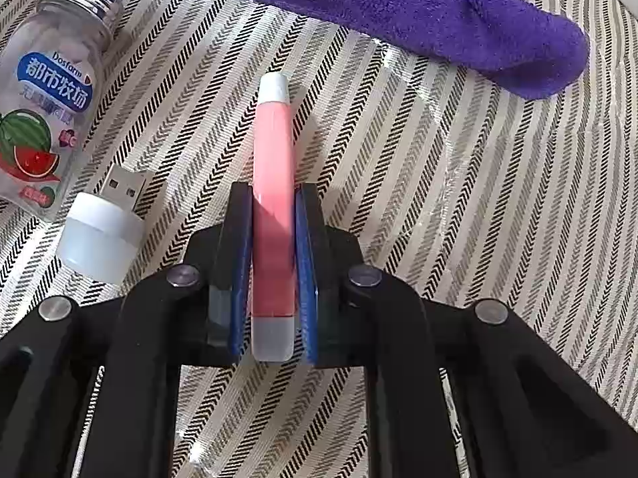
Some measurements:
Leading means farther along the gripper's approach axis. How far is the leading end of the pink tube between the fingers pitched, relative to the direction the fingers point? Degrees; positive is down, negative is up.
-46

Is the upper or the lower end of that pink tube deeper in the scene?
The upper end.

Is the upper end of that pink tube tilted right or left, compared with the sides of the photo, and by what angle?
0°.

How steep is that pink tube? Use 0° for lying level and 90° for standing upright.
5°.

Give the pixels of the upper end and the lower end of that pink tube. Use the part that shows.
(274, 73) and (272, 361)

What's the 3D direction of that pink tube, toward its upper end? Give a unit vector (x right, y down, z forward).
(-0.03, -0.99, 0.16)

